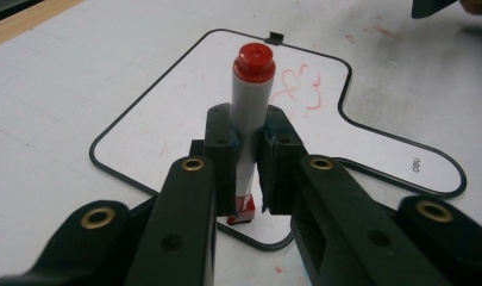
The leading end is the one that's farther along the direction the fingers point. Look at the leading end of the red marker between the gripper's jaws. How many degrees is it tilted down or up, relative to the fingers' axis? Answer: down by 63°
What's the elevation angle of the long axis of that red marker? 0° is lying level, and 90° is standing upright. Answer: 82°
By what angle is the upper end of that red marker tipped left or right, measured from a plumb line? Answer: left by 1°
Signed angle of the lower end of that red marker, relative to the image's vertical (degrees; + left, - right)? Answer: 3
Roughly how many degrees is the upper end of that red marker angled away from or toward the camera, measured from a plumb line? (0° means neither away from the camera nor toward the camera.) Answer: away from the camera by 8°
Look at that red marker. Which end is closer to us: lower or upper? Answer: the upper end
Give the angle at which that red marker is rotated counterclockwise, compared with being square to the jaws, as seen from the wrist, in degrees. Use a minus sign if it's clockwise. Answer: 0
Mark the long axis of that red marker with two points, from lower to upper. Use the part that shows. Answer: 243,224 and 253,43
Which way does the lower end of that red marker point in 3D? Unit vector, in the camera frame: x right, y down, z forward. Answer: [-0.02, 0.71, 0.70]
